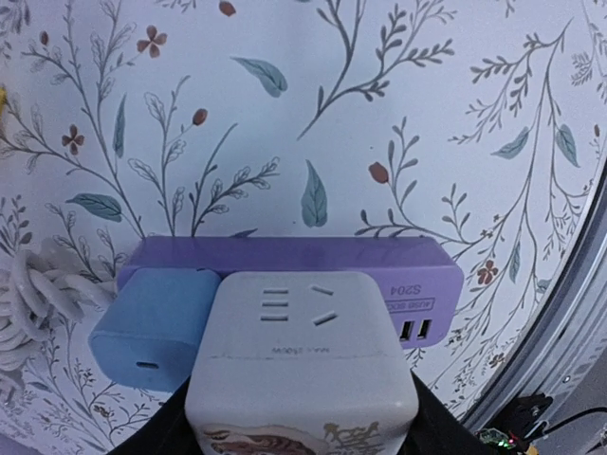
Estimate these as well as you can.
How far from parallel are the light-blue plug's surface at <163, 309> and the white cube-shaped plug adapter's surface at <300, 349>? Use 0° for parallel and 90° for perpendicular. 2 degrees
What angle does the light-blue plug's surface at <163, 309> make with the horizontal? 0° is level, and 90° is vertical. 87 degrees
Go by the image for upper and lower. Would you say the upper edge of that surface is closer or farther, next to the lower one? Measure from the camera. Farther
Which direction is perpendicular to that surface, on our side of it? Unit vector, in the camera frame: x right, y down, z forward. x=0.01, y=-0.90, z=-0.44
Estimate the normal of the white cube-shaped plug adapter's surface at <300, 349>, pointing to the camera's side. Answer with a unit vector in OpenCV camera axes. x=0.01, y=-0.91, z=-0.41
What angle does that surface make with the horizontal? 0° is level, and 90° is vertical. 89 degrees
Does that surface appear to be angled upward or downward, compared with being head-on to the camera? Upward
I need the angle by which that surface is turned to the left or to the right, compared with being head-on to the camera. To the right by 1 degree
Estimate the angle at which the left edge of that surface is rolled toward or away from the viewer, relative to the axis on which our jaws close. 0 degrees
